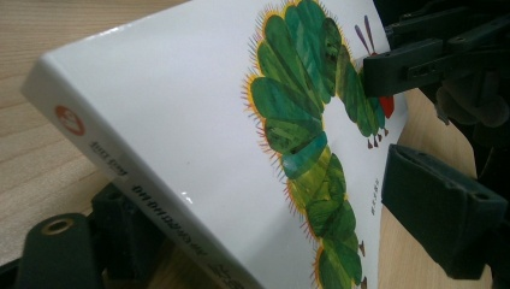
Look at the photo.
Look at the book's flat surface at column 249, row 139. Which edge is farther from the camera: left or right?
the right edge
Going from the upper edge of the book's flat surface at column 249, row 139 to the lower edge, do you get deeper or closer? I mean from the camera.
closer
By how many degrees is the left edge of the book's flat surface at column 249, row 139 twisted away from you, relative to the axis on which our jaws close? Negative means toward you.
-43
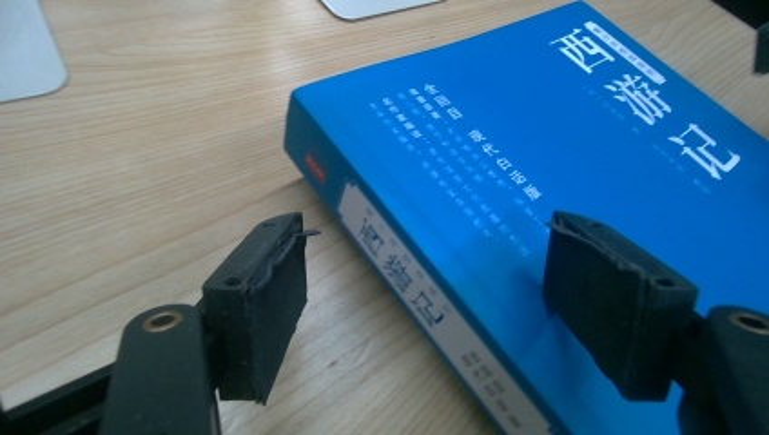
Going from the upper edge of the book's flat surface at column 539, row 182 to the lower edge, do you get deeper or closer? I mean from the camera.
closer
